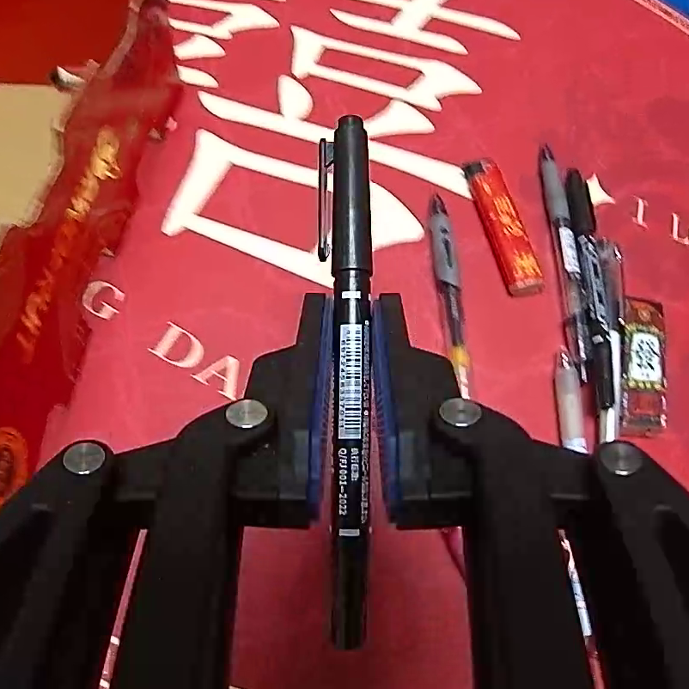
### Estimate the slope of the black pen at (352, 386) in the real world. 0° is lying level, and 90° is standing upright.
12°

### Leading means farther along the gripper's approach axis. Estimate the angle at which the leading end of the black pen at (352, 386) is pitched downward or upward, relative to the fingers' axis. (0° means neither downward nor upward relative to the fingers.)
47° up

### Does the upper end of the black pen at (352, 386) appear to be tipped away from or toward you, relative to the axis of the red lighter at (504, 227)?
toward

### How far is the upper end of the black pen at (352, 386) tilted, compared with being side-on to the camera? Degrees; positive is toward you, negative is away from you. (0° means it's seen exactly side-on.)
-6

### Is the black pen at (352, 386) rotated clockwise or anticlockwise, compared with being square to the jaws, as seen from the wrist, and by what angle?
0°

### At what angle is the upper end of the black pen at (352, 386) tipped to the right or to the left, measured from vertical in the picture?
0°

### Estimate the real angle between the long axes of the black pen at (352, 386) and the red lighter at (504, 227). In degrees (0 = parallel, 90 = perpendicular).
15°

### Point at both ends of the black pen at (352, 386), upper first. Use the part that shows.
(351, 116) and (353, 649)

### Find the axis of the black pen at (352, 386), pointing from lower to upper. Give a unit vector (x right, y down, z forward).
[0.00, -0.99, 0.16]

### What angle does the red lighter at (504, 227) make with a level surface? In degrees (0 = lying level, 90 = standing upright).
0°

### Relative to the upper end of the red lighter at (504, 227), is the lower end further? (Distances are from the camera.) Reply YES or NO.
NO

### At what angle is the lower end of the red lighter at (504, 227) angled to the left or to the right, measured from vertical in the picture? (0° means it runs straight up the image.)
22° right

